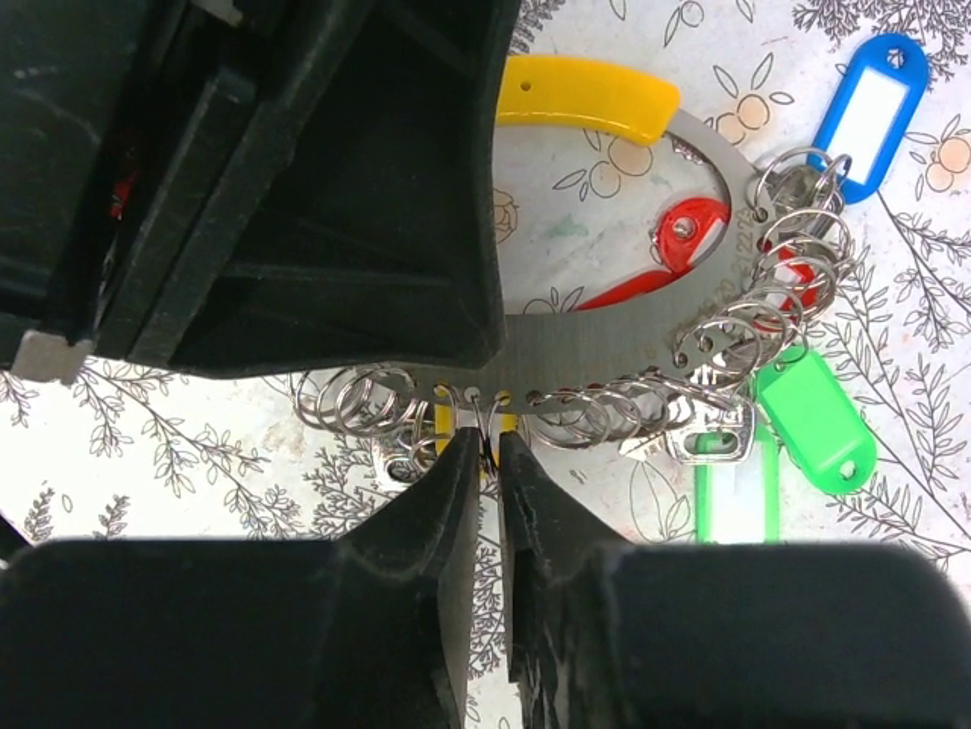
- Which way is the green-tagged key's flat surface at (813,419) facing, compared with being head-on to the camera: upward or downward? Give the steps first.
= Normal (right, down, forward): [0.04, 0.12, -0.99]
Result: Down
